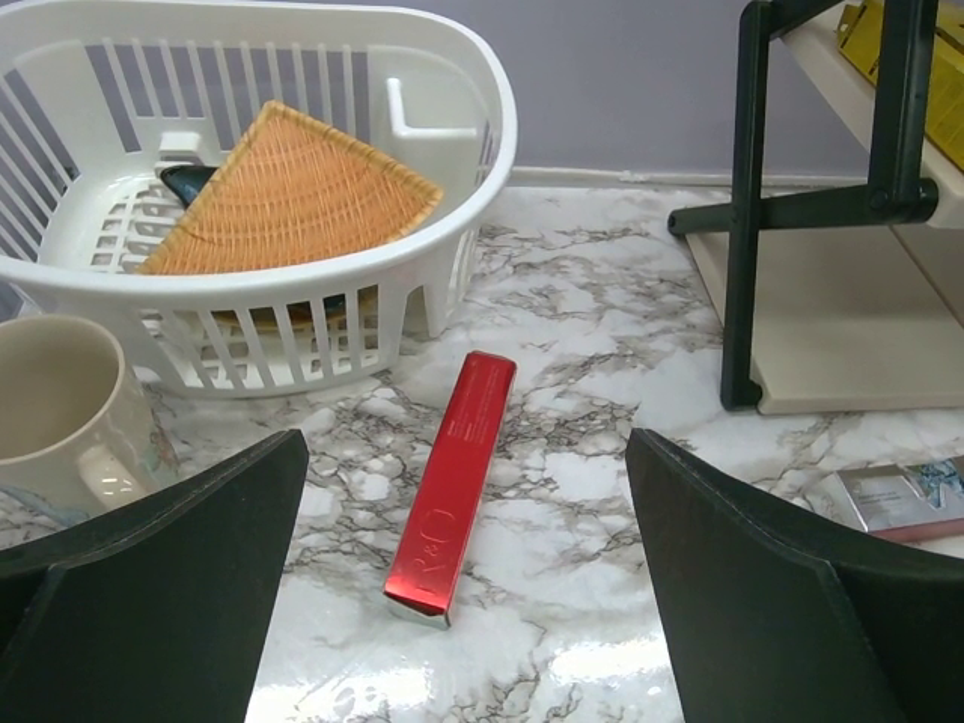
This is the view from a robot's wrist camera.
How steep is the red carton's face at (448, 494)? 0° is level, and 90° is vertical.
1°.

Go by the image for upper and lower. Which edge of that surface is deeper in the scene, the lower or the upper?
The upper edge.

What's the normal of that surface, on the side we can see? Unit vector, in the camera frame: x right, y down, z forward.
(0.09, -0.56, -0.82)

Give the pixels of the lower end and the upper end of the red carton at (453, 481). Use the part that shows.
(410, 618) and (492, 354)

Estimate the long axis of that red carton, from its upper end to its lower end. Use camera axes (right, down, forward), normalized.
(-0.25, 0.78, -0.57)

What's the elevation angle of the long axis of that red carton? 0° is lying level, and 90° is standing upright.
1°.

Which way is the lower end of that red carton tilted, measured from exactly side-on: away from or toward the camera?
Toward the camera.

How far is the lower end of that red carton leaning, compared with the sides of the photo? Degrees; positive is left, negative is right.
17

